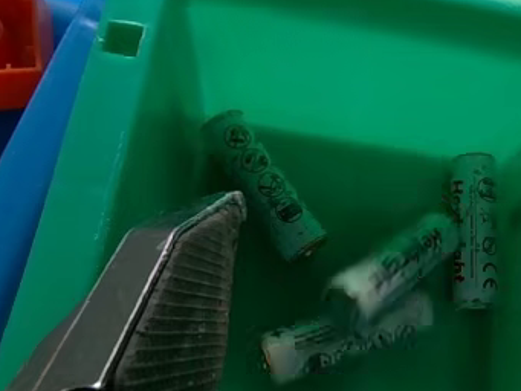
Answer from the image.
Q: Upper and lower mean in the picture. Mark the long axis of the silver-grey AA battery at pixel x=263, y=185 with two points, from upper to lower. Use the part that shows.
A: x=215, y=116 and x=311, y=253
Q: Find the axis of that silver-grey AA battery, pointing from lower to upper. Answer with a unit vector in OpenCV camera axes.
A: (-0.56, -0.80, 0.22)
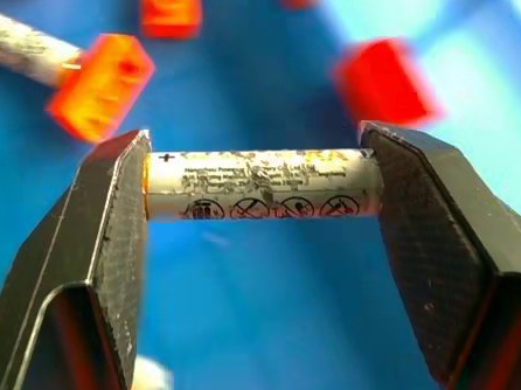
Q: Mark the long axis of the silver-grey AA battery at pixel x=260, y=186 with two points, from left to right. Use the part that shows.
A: x=145, y=191 and x=382, y=180
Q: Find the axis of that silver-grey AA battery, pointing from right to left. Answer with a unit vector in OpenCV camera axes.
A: (-0.99, 0.06, -0.14)
